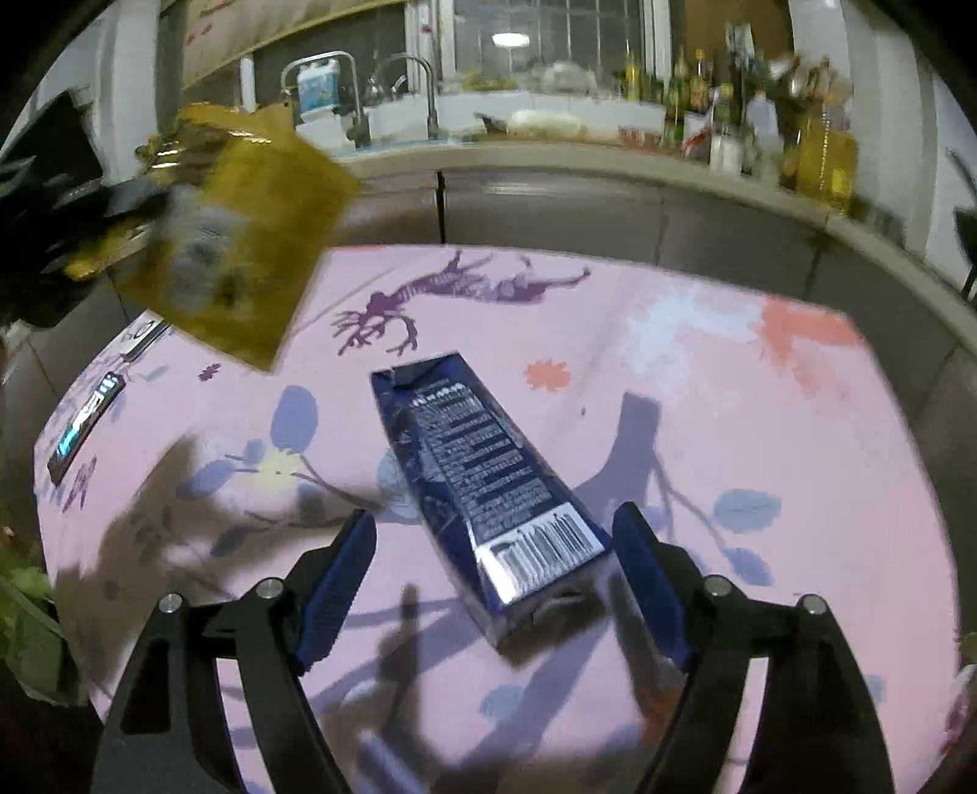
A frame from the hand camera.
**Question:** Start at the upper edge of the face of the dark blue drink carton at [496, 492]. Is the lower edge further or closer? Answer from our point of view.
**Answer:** closer

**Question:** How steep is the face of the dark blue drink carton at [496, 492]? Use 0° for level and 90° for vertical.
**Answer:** 2 degrees

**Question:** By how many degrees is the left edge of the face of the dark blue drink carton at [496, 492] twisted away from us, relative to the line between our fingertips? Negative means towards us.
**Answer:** 3

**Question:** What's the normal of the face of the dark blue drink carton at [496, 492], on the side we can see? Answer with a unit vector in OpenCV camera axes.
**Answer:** [-0.05, -0.73, -0.69]

